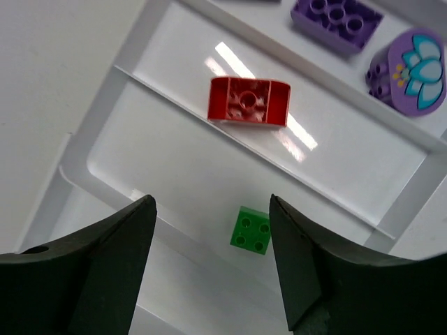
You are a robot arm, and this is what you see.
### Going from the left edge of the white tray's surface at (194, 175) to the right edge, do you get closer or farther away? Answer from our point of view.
closer

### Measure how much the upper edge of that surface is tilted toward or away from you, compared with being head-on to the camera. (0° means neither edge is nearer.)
toward by 6 deg

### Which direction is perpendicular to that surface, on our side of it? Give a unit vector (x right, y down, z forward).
[-0.11, 0.08, -0.99]

